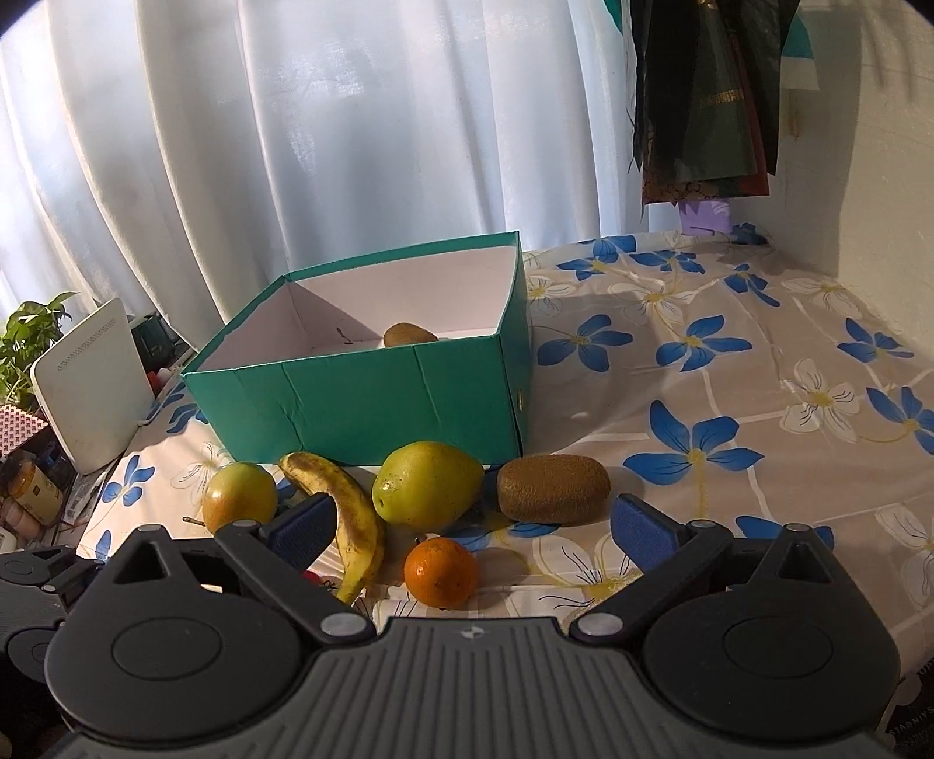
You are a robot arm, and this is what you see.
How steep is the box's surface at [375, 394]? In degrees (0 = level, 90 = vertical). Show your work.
Normal (right, down, forward): x=-0.16, y=0.60, z=-0.79
Up: x=-0.20, y=-0.79, z=-0.58
Result: 89 deg
